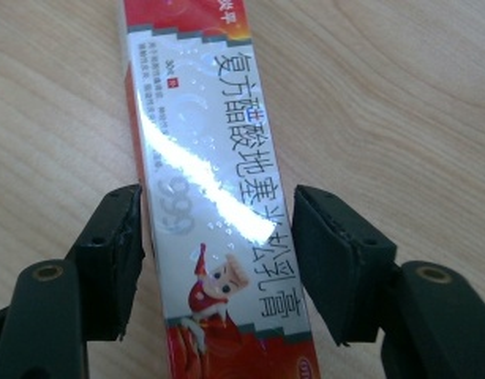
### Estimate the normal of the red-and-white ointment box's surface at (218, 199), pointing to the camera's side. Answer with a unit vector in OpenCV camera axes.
(0.17, -0.17, -0.97)

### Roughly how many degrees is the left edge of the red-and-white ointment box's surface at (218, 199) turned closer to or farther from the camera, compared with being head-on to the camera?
6 deg closer to the camera

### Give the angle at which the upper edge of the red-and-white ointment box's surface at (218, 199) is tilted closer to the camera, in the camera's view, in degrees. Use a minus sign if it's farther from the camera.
-8

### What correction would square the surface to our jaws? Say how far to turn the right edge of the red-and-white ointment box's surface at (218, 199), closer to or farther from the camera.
Turn it 1 deg closer to the camera

